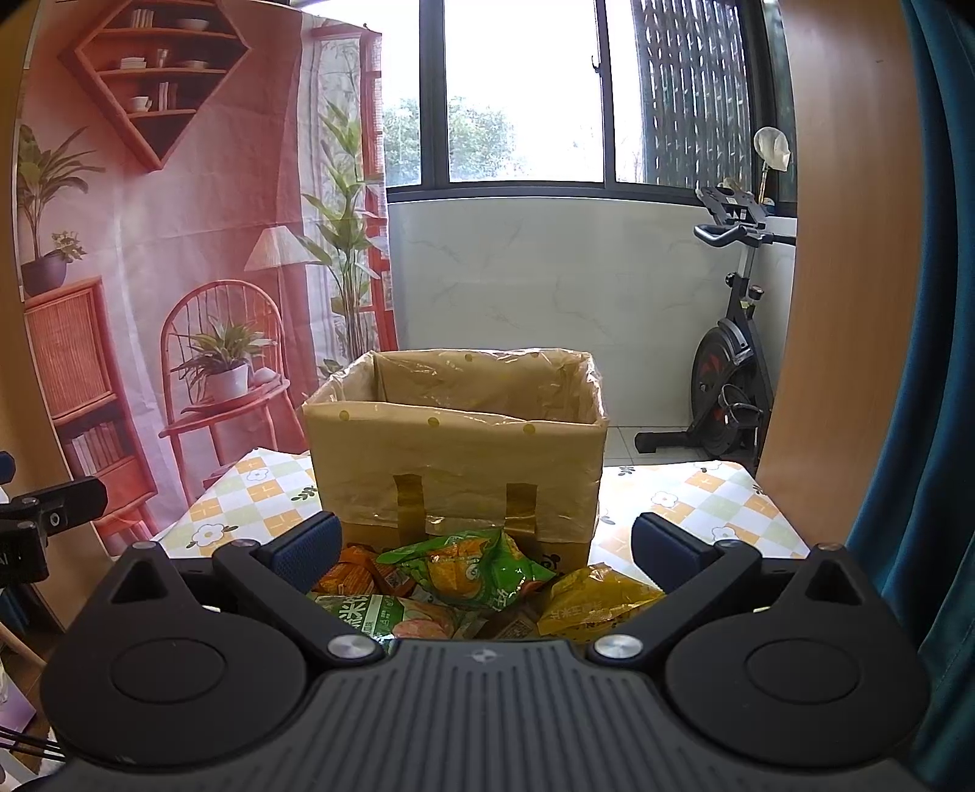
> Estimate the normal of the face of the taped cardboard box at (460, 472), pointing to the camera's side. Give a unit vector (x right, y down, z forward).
x=-0.15, y=0.36, z=-0.92
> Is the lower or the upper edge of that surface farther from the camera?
lower
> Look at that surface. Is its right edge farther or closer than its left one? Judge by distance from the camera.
closer
